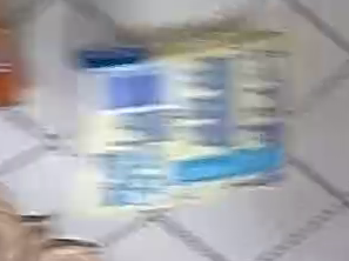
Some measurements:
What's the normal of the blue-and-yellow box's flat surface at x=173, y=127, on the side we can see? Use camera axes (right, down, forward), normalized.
x=0.23, y=0.20, z=-0.95
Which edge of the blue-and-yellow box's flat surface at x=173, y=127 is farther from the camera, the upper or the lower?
lower
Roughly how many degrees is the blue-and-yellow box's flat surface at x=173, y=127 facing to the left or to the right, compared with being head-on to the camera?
right by 13 degrees
